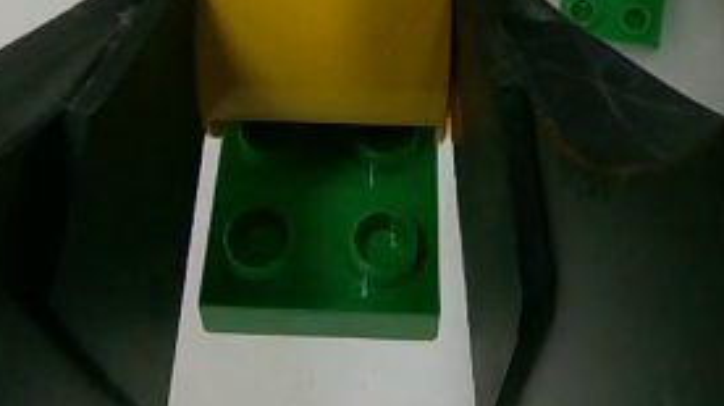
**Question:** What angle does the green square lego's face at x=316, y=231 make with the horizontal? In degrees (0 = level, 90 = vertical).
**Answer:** 16°

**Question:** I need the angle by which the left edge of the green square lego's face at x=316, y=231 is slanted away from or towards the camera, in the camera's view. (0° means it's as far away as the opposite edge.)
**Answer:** away by 4°

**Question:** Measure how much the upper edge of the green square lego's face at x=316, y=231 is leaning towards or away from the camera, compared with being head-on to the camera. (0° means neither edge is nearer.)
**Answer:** away by 1°

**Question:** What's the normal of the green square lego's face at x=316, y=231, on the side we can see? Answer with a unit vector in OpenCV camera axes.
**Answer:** [-0.02, -0.05, -1.00]

